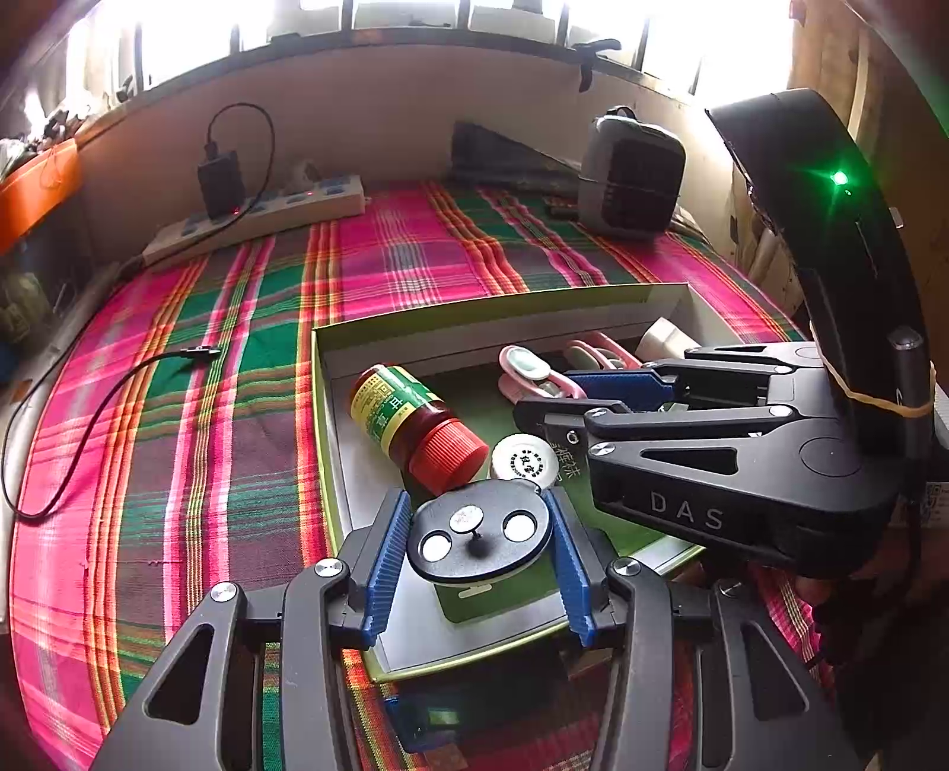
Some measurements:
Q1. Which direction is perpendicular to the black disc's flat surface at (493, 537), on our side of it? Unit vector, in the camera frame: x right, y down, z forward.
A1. [-0.20, -0.80, -0.57]

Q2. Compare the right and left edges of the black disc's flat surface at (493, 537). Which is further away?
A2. left

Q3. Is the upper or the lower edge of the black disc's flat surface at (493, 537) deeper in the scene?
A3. upper

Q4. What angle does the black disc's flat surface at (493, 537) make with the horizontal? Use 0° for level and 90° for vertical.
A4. 21°

